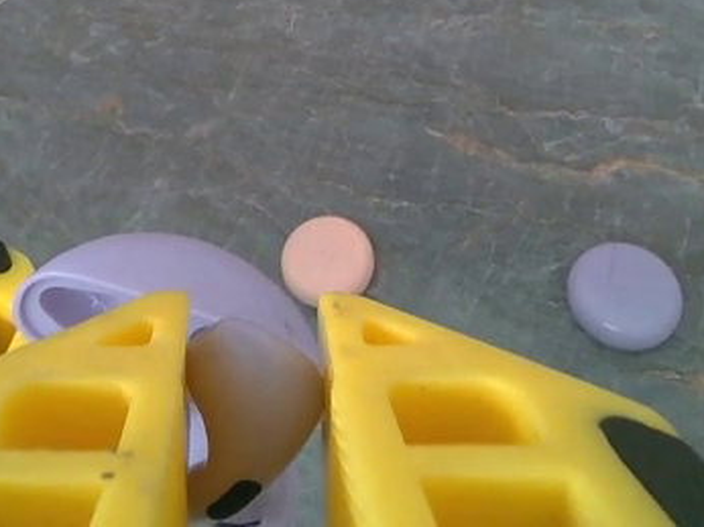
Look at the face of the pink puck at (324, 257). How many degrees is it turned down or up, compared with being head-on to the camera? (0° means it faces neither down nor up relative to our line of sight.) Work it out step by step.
Normal (right, down, forward): (-0.17, -0.42, -0.89)
Result: Up by 26 degrees.
